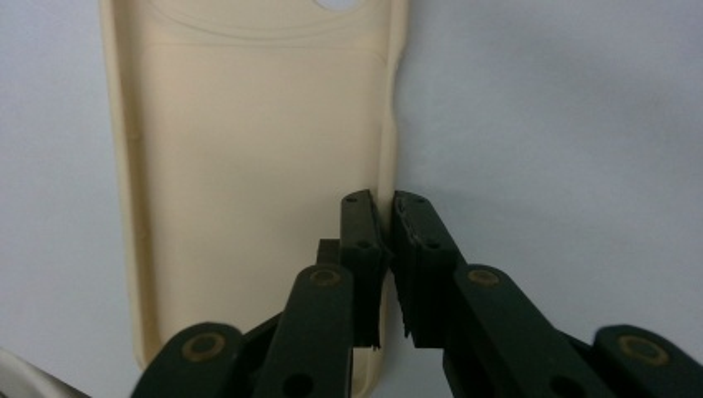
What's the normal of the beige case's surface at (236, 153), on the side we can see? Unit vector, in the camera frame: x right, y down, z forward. x=-0.07, y=0.22, z=-0.97
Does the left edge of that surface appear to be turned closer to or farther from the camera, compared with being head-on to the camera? Farther from the camera.
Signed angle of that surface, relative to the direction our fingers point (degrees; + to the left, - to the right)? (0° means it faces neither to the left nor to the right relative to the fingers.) 4
